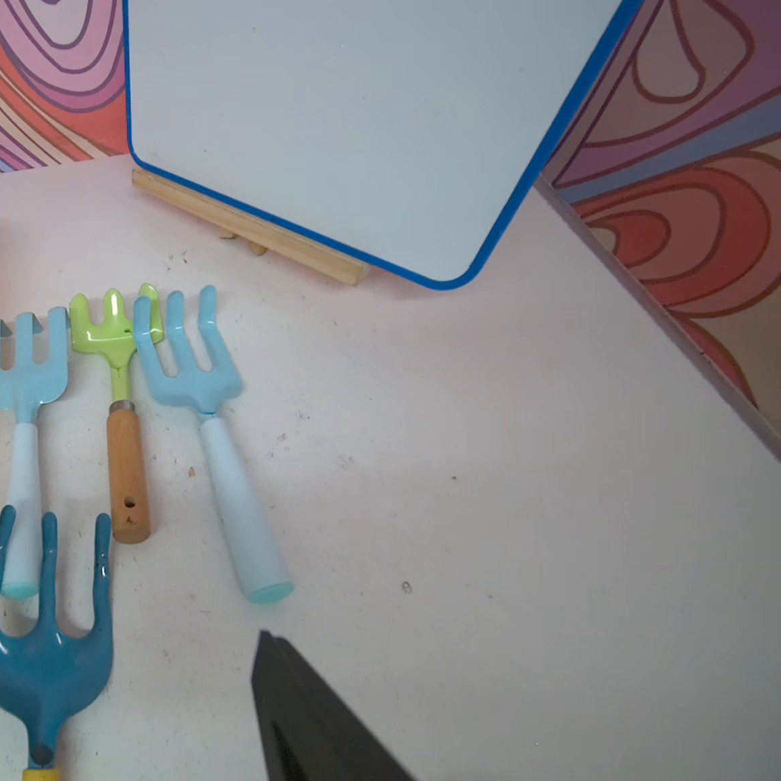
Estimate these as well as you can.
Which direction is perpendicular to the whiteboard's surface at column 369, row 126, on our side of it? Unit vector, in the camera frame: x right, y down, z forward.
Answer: [-0.41, 0.53, -0.74]
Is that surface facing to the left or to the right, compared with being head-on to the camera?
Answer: To the left.
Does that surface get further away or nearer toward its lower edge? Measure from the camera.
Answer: Further away.
